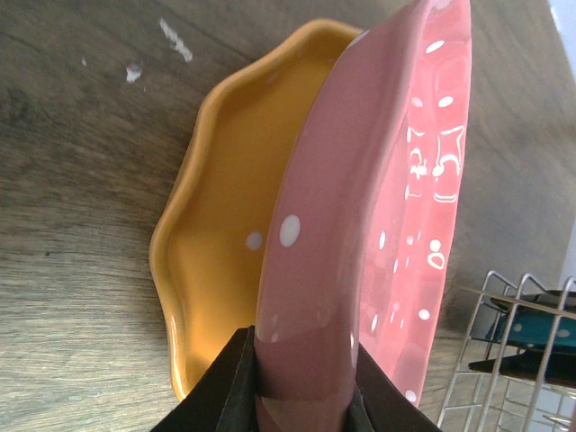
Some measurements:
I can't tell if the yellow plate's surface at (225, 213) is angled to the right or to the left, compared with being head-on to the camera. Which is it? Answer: Right
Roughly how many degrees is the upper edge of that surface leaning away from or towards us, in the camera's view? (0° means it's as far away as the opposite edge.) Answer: 6° towards
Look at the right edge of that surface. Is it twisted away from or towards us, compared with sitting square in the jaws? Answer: Away
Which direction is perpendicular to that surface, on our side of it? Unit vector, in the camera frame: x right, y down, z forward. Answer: [0.58, 0.10, -0.81]
